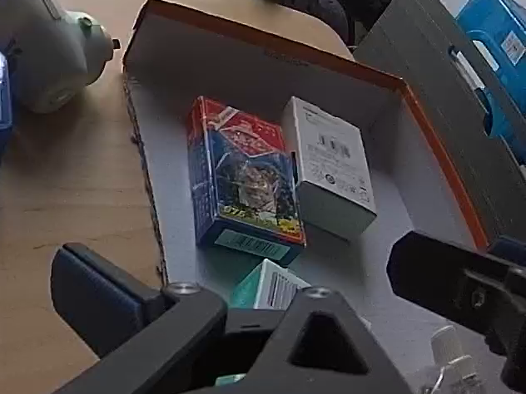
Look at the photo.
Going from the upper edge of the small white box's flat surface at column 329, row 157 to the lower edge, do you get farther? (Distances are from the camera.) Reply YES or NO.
NO
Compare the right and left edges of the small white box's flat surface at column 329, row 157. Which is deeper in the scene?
The right edge.
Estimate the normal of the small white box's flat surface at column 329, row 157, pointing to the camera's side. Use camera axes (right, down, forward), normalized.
[0.53, -0.61, -0.59]
